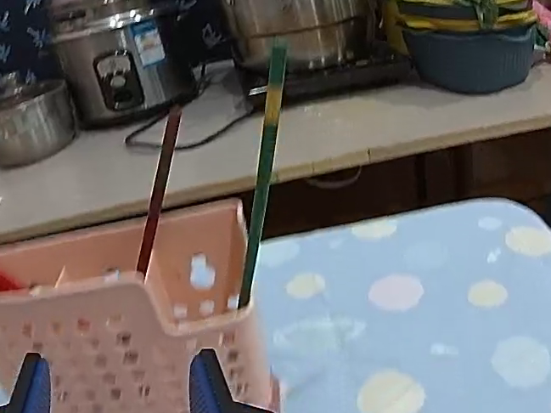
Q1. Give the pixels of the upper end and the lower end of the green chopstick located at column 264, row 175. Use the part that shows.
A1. column 279, row 40 and column 242, row 309

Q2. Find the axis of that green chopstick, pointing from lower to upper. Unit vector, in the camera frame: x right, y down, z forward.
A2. [0.15, -0.88, -0.45]

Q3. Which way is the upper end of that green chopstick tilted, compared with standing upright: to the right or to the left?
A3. right

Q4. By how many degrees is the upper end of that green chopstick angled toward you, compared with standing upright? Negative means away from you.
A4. 2

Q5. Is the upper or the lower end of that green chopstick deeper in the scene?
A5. lower

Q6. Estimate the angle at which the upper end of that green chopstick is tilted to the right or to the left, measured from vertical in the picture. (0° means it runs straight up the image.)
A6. right by 8°

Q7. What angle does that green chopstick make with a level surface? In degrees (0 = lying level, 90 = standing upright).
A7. 71°

